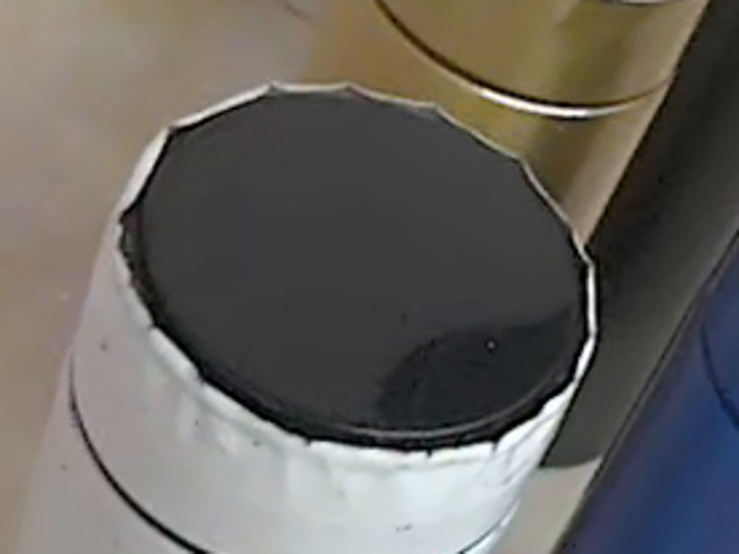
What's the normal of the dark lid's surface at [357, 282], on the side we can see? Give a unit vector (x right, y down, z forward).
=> [0.25, -0.61, -0.75]
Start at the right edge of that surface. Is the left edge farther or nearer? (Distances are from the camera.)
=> Nearer
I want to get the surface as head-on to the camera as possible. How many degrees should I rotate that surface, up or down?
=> Turn it 39 deg down
